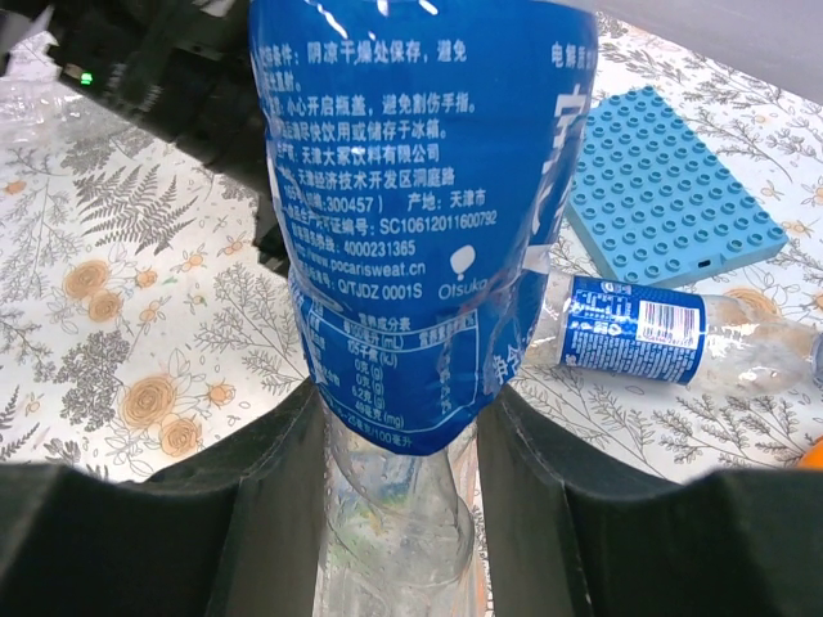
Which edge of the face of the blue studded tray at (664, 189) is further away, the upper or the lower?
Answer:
Upper
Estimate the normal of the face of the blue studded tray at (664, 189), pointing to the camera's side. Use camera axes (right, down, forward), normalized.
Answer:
[-0.12, -0.51, -0.85]
